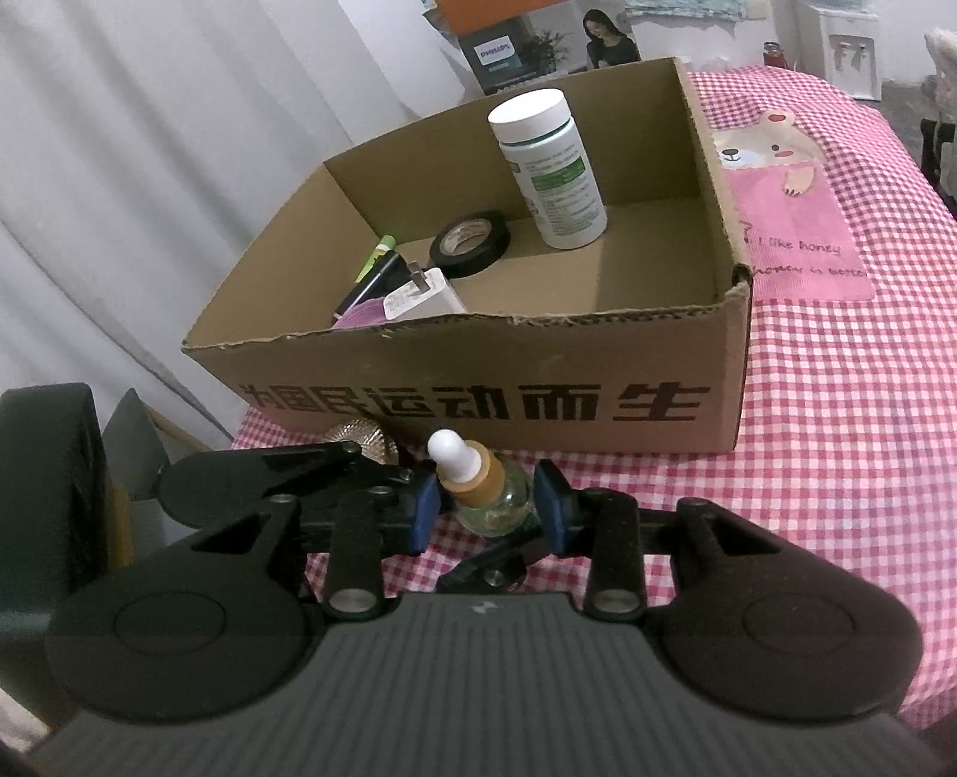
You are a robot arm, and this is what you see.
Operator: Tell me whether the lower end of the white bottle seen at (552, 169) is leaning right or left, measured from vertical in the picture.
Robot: right
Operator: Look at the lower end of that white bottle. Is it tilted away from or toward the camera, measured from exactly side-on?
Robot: away from the camera
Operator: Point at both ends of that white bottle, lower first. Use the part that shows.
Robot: (580, 246) and (522, 94)
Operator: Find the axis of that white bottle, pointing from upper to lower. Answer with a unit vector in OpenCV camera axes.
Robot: x=0.40, y=0.56, z=0.73
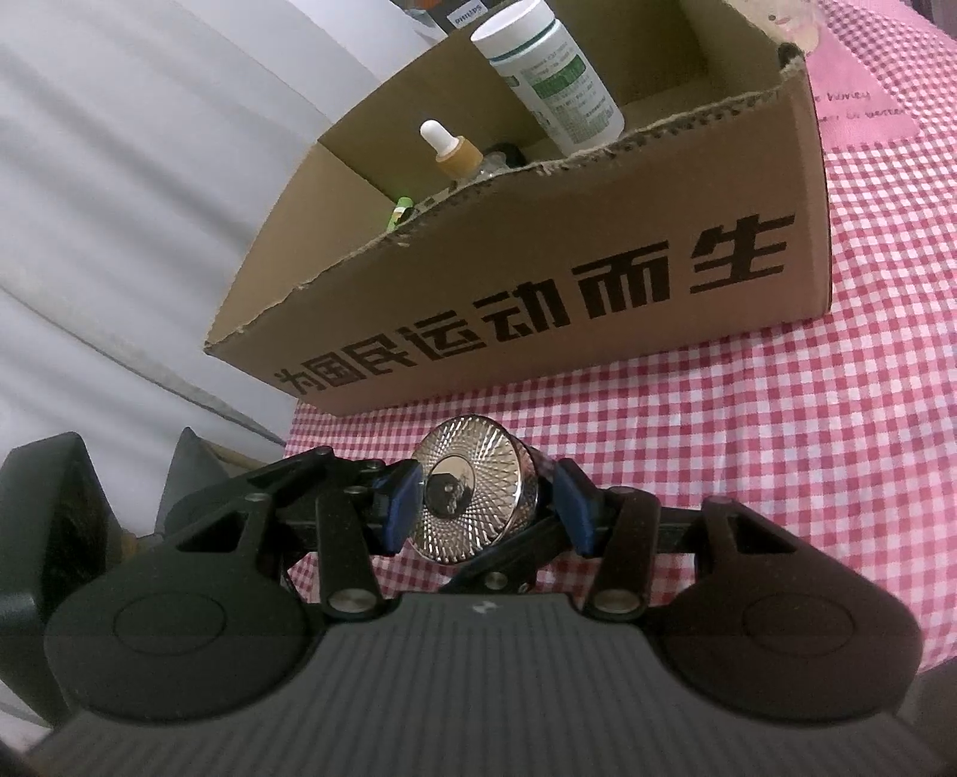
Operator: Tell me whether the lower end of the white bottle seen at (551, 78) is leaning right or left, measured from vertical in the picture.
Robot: right
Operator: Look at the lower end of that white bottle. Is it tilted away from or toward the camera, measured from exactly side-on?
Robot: away from the camera
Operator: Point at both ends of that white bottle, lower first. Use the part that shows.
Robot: (598, 148) and (500, 11)
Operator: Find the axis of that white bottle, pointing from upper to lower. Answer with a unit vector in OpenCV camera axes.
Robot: x=0.60, y=0.42, z=0.68
